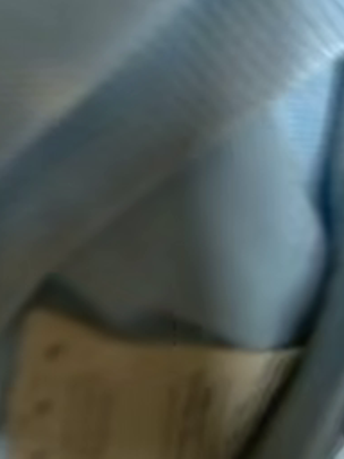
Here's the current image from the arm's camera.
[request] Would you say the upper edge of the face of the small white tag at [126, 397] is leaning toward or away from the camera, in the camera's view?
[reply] toward
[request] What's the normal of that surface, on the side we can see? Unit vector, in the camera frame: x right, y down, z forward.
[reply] (0.20, 0.13, -0.97)
